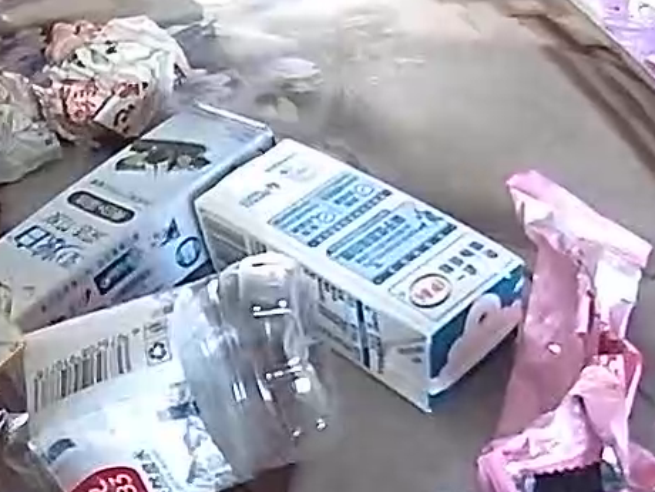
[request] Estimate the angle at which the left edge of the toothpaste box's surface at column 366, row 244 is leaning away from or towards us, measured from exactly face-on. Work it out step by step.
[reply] Normal (right, down, forward): x=-0.10, y=-0.76, z=-0.64
Result: 6 degrees away from us
